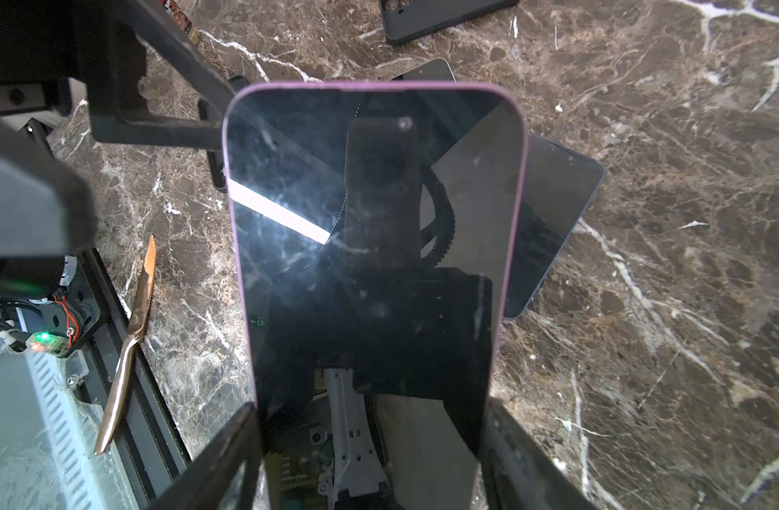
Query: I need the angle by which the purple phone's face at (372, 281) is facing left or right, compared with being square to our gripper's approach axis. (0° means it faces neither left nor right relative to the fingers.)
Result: 2° left
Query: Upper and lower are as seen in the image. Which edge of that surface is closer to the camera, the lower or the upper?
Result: the upper edge
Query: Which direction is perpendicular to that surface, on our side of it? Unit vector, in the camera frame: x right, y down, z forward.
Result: x=0.04, y=0.29, z=-0.95
